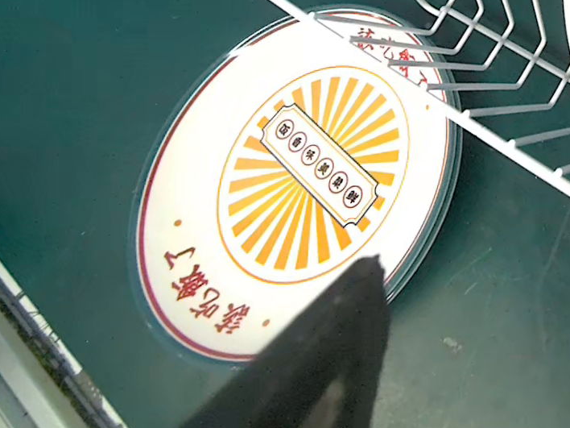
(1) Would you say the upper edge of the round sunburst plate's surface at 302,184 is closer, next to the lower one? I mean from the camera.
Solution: no
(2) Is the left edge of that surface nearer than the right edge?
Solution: no
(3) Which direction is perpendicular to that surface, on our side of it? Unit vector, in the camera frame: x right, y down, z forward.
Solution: (-0.57, -0.18, -0.80)
